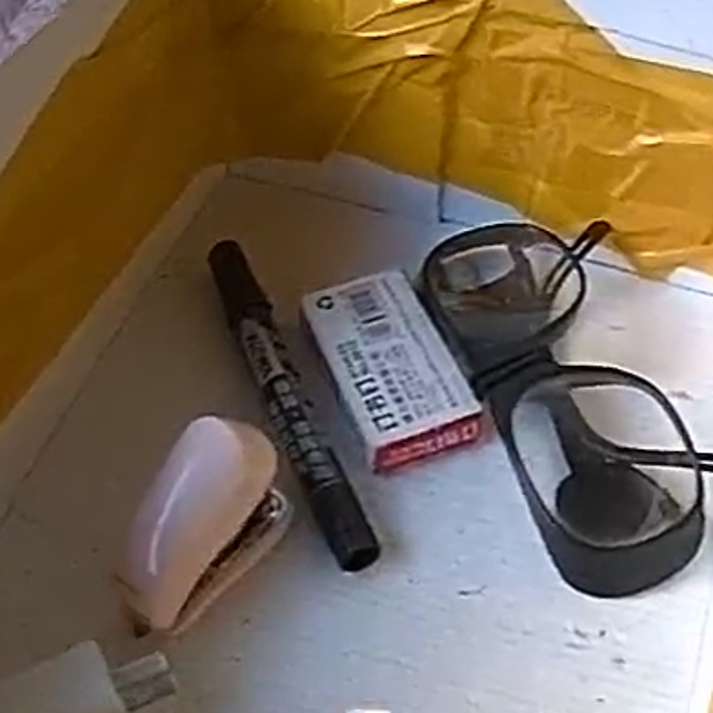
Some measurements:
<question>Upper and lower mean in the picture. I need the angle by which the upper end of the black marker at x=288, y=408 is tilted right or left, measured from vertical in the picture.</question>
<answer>24 degrees left.</answer>
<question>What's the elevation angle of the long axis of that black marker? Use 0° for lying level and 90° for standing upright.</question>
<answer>0 degrees.</answer>
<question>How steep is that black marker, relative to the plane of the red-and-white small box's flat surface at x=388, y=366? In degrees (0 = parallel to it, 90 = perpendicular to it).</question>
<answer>0 degrees.</answer>
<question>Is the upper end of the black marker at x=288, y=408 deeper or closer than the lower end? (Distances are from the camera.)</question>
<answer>Deeper.</answer>
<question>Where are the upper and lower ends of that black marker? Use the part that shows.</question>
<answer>x=218, y=243 and x=364, y=570</answer>
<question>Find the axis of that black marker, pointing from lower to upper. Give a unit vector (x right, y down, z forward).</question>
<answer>x=-0.36, y=-0.70, z=0.62</answer>
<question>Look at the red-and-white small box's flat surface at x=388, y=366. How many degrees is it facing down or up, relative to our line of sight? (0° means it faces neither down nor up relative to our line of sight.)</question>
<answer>40 degrees up.</answer>
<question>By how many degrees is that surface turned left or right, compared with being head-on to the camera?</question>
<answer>3 degrees left.</answer>
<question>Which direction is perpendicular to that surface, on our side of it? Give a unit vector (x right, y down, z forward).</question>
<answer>x=-0.06, y=-0.65, z=-0.76</answer>
